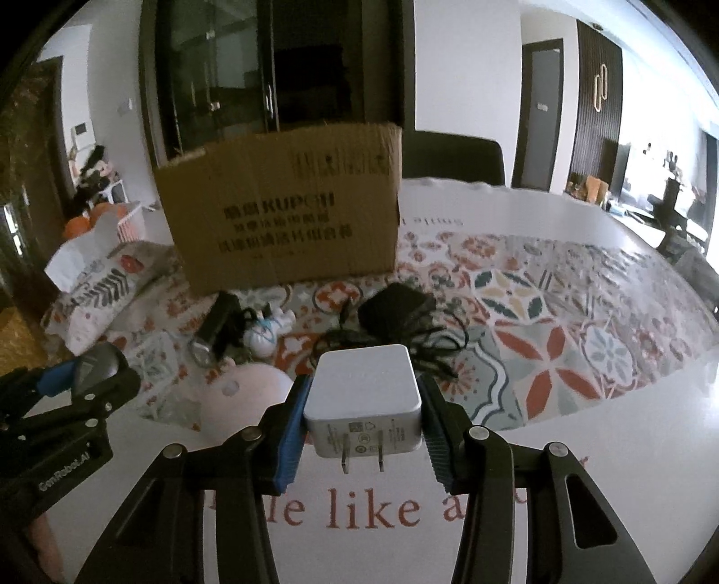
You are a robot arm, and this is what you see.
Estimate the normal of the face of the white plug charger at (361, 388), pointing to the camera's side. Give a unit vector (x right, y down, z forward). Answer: x=-0.10, y=-0.90, z=-0.43
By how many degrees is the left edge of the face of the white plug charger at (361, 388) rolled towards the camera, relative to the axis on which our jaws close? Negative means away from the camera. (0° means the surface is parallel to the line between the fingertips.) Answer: -6
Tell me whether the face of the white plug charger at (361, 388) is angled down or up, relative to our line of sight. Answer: Up
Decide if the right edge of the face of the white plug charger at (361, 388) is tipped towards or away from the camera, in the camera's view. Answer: Towards the camera
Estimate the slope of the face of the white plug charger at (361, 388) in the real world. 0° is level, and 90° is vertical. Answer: 13 degrees
